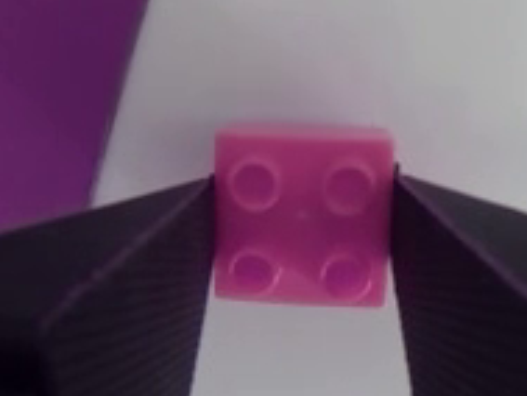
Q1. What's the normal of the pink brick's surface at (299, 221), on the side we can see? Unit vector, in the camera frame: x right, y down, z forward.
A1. x=-0.11, y=0.24, z=-0.96

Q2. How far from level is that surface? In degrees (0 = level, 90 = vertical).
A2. 2°

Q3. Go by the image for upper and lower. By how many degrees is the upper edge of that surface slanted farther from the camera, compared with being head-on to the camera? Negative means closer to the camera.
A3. -16

